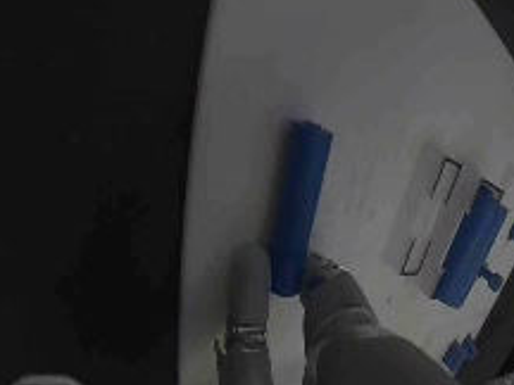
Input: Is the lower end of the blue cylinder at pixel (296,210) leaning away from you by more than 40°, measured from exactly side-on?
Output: No
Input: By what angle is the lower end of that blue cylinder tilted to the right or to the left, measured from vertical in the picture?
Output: To the left by 11°
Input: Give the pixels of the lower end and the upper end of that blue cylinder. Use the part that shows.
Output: (279,295) and (314,123)
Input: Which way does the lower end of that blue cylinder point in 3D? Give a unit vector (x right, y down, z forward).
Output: (-0.17, 0.95, 0.26)
